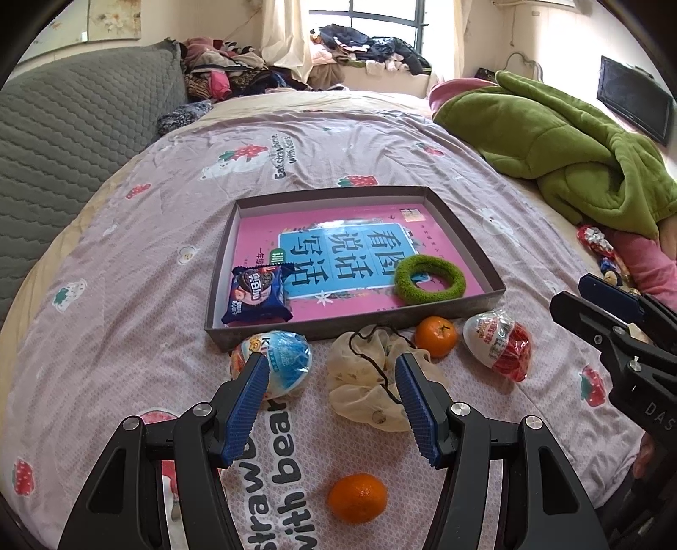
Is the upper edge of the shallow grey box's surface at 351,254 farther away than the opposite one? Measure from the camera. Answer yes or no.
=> Yes.
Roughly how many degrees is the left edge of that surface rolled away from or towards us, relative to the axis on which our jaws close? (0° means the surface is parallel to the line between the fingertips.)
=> 1 degree away from us.
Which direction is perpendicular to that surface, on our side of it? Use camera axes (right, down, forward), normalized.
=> [0.01, -0.69, -0.73]
